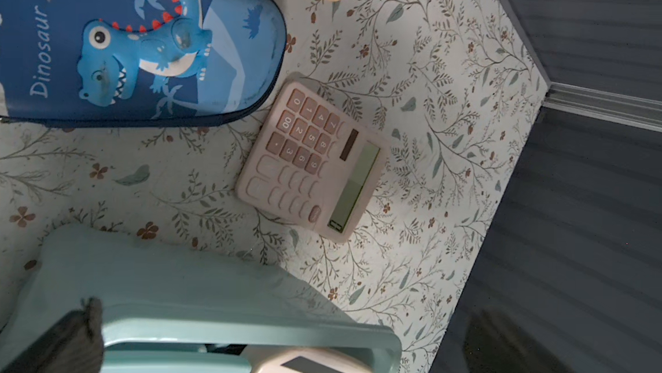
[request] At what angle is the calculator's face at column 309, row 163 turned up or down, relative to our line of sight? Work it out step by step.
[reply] Normal (right, down, forward): (0.58, 0.32, -0.75)
Result: down by 20°
